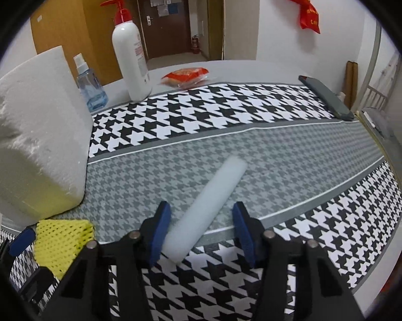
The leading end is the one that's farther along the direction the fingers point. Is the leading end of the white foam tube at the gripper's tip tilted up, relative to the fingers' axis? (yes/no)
Yes

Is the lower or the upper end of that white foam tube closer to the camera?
The lower end

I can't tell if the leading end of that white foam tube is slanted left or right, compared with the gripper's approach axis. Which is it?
Right

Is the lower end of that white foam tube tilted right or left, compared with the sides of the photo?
Left

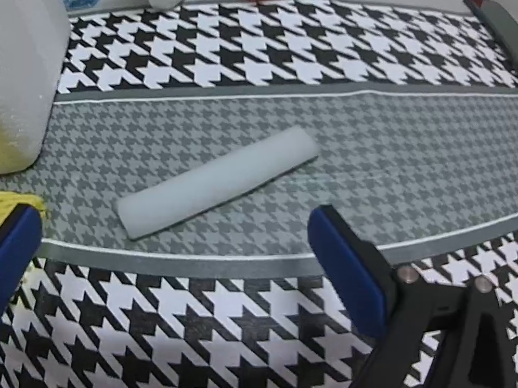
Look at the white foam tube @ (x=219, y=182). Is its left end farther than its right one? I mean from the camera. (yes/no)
No

